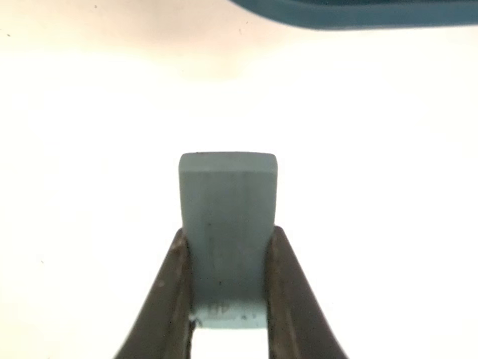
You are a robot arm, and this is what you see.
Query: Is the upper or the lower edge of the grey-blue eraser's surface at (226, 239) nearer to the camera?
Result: The upper edge
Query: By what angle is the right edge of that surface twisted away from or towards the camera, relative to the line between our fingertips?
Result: 4 deg away from the camera
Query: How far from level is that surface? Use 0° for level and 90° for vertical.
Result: 6 deg
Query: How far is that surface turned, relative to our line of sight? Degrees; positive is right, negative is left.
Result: 4
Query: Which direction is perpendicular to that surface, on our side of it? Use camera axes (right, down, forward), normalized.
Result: (0.09, 0.46, -0.88)
